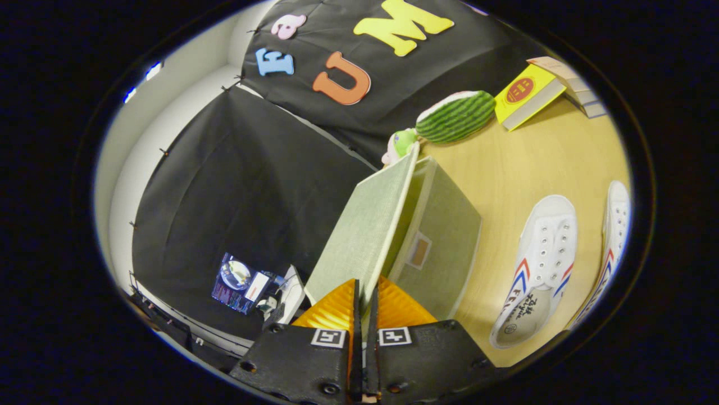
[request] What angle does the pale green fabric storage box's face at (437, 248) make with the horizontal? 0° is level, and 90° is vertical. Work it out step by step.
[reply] Normal (right, down, forward): [0.53, -0.15, -0.83]
Up: [-0.79, -0.54, -0.29]
Result: 85 deg
